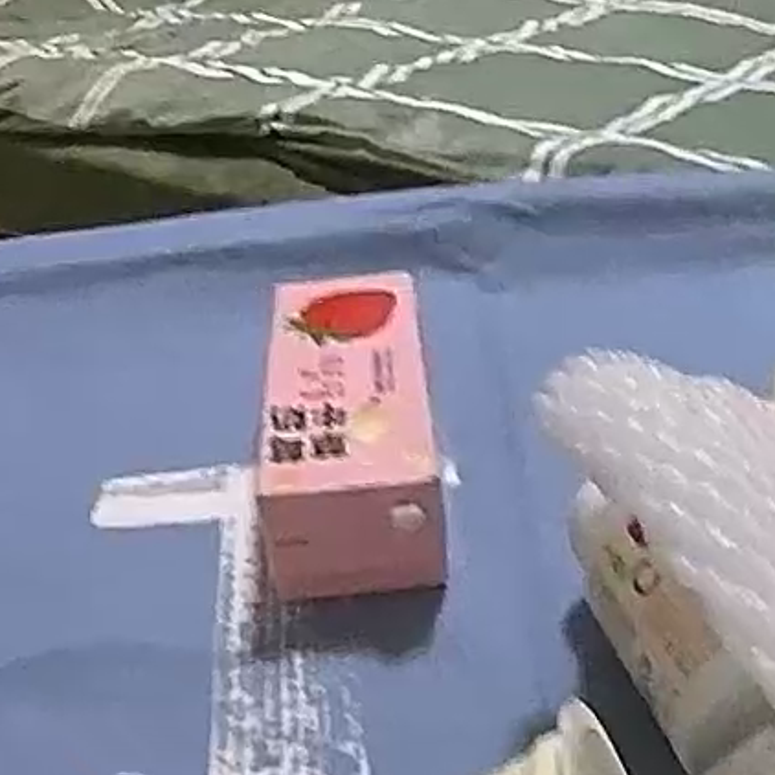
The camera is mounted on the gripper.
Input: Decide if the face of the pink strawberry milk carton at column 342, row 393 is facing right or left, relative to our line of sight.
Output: left
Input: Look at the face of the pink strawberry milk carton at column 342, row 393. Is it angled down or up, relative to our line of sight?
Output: up
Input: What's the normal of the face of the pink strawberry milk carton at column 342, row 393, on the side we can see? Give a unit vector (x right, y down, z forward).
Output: (-0.09, -0.83, -0.55)
